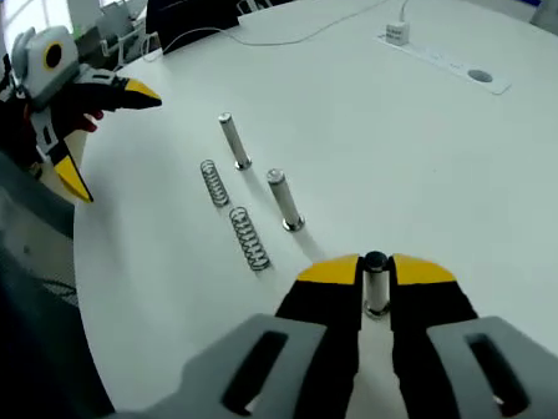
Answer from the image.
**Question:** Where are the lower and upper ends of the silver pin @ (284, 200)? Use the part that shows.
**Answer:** (297, 230) and (272, 169)

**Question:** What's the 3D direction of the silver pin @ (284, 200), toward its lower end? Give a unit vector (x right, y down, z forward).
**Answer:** x=0.24, y=0.54, z=0.81

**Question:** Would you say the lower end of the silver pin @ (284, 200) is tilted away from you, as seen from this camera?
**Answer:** Yes.

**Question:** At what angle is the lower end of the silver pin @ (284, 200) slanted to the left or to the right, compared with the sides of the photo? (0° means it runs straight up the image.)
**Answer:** 22° right.

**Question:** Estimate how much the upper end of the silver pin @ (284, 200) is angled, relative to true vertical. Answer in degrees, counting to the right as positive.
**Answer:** 0

